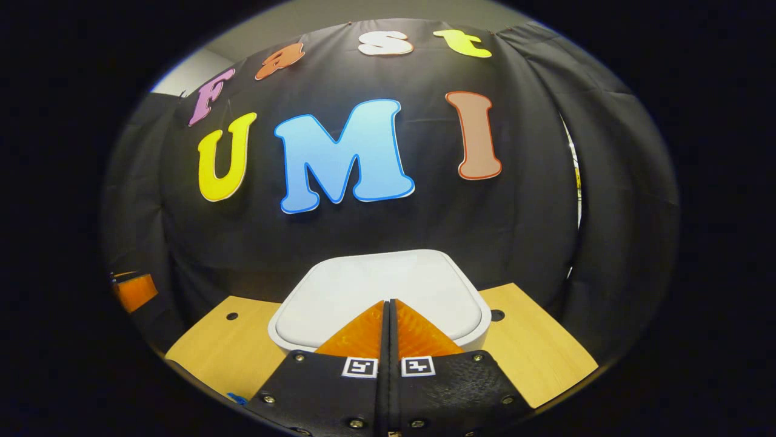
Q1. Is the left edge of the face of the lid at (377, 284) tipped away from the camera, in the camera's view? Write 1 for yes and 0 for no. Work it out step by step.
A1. Normal (right, down, forward): x=-0.07, y=-0.98, z=-0.18
Result: 1

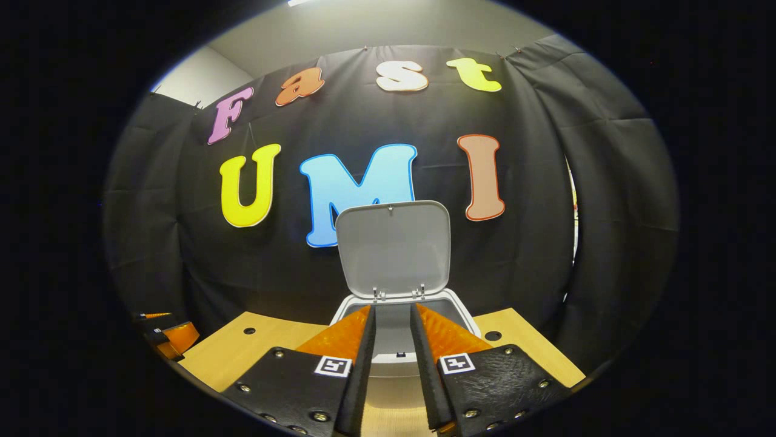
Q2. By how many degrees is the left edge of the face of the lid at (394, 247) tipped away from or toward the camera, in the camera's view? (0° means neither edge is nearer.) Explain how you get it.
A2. Normal (right, down, forward): x=-0.07, y=0.18, z=-0.98
Result: 2° away from the camera.

